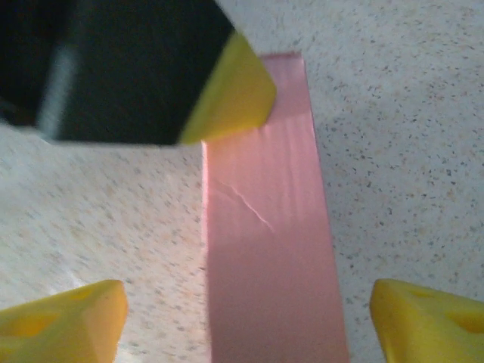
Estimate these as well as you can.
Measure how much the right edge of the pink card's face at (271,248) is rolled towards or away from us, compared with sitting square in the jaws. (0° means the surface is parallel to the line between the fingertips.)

Towards by 4 degrees.

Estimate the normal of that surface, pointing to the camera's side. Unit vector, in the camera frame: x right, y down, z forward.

x=-0.09, y=-0.33, z=-0.94

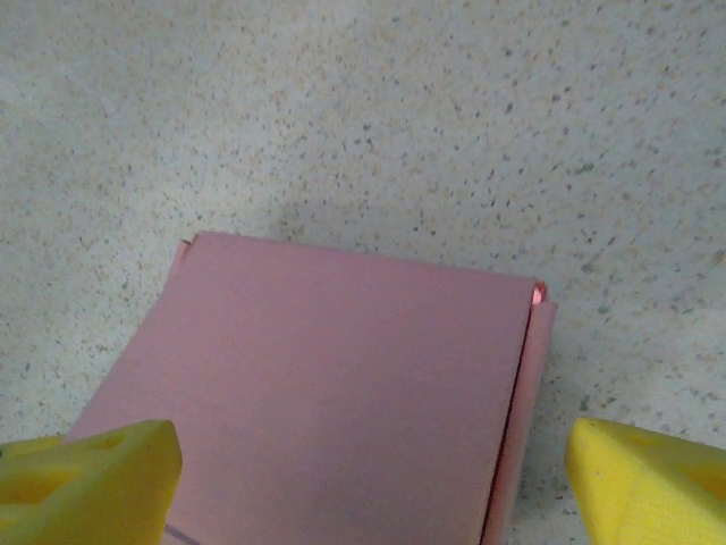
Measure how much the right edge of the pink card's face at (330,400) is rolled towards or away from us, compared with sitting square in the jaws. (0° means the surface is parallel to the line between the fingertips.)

Towards by 17 degrees.

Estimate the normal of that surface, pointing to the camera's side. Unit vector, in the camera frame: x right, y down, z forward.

x=-0.31, y=-0.44, z=-0.84

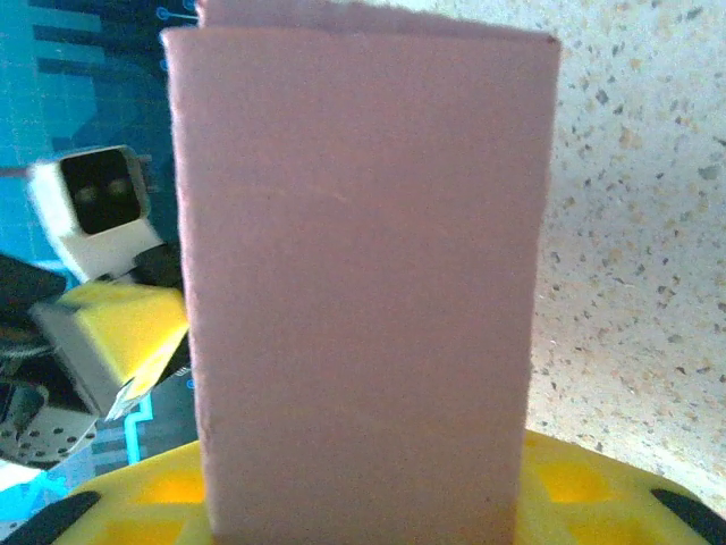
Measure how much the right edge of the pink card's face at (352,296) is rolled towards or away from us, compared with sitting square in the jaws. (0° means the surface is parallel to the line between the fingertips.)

Away by 5 degrees.

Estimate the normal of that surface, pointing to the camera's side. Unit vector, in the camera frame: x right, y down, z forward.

x=0.07, y=0.18, z=-0.98

